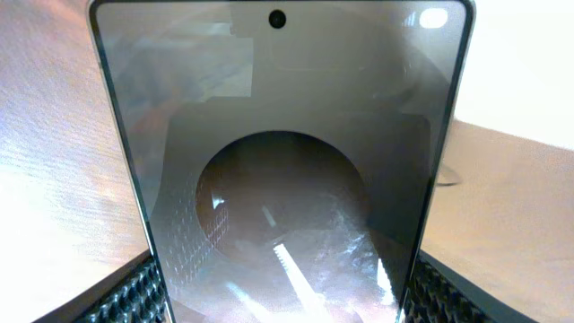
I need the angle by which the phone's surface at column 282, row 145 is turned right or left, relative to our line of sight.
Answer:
3° left
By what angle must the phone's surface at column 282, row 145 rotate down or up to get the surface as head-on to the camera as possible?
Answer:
Turn it 22° up
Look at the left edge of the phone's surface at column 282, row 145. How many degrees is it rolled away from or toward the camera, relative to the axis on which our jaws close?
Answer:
1° away
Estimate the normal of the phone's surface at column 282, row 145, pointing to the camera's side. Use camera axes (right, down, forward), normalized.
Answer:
x=-0.03, y=0.42, z=-0.91
